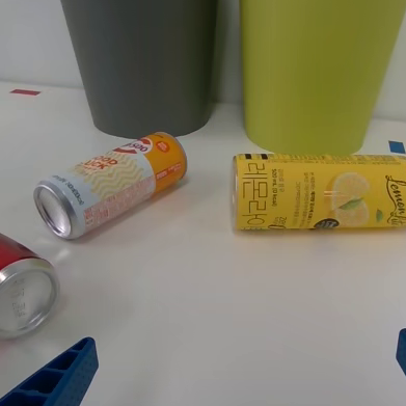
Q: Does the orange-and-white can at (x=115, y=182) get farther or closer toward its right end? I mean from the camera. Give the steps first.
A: Ends: right (x=181, y=147); left (x=43, y=220)
Axis, left to right (right, down, forward): [0.63, -0.44, 0.64]
Result: Farther.
